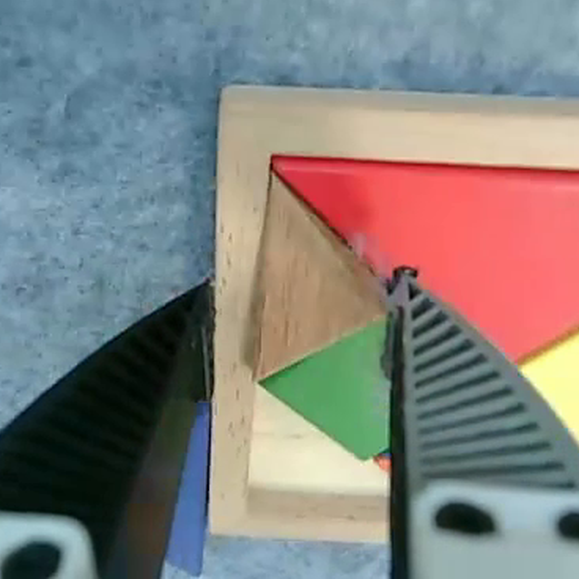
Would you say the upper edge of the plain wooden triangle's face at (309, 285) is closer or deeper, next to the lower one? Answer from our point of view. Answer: closer
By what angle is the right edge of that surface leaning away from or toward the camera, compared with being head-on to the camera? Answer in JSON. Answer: {"direction": "toward", "degrees": 19}
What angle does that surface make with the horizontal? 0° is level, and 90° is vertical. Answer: 20 degrees
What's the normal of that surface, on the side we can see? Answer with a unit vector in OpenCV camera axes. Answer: (-0.30, 0.50, -0.81)
